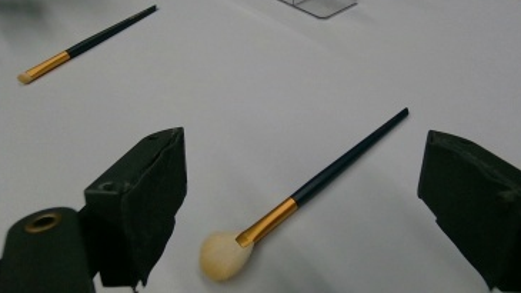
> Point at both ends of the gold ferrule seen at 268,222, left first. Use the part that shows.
239,244 and 295,201
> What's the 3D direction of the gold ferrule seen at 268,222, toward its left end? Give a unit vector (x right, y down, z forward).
x=-0.79, y=0.51, z=-0.35
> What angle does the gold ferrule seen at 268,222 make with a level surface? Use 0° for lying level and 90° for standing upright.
1 degree
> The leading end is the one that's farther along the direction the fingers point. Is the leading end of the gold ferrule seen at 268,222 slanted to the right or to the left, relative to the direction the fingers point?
right
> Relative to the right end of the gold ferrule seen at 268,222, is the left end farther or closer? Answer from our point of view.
closer
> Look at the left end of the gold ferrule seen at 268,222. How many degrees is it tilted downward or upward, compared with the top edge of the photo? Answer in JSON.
{"direction": "down", "degrees": 38}
